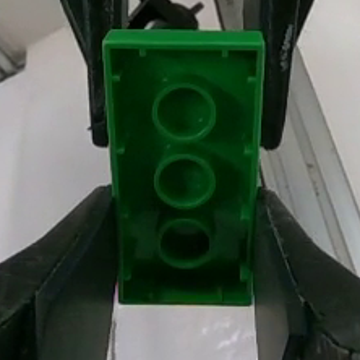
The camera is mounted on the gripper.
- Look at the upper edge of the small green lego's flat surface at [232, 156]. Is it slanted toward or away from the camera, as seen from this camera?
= Toward
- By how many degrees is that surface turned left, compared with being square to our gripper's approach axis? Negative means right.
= -3
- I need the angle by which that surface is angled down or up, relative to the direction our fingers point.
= 27 deg up
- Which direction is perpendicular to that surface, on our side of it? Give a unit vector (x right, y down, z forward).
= x=0.00, y=0.46, z=-0.89
